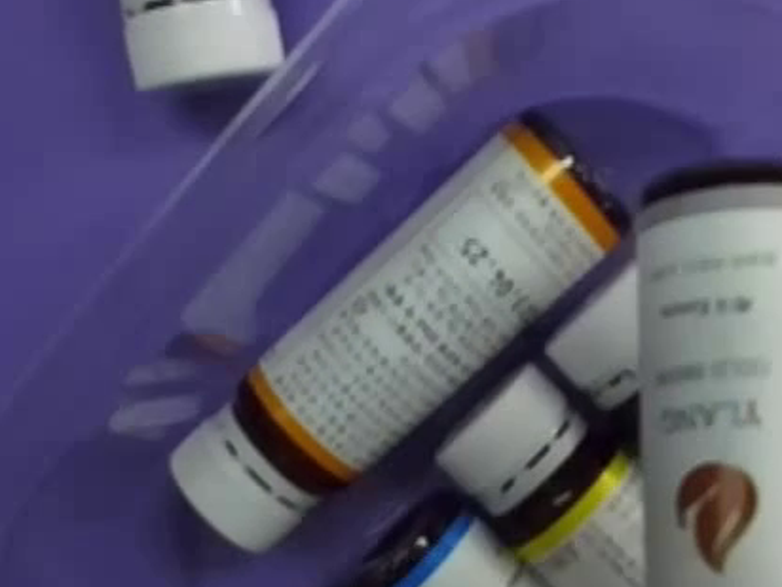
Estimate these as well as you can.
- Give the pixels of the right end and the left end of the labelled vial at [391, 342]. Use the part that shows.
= [582, 162] and [202, 518]
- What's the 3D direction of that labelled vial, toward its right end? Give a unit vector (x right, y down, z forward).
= (0.72, -0.67, -0.16)
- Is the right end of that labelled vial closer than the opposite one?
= Yes
